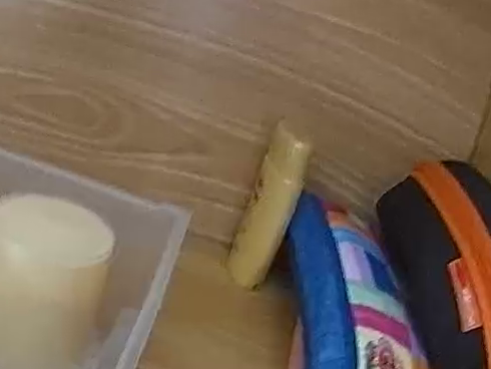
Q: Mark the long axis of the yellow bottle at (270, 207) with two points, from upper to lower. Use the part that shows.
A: (297, 129) and (238, 285)
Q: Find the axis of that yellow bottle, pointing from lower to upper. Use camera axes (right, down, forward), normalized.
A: x=0.35, y=-0.86, z=-0.37
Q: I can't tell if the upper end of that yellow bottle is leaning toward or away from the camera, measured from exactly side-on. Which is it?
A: toward
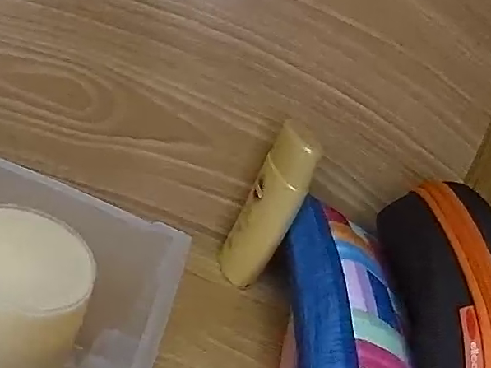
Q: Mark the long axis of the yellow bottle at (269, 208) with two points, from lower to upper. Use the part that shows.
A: (228, 282) and (304, 131)
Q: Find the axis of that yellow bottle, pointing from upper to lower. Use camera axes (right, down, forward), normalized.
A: x=-0.43, y=0.81, z=0.41
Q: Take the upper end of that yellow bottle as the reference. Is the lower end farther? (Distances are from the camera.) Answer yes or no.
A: yes
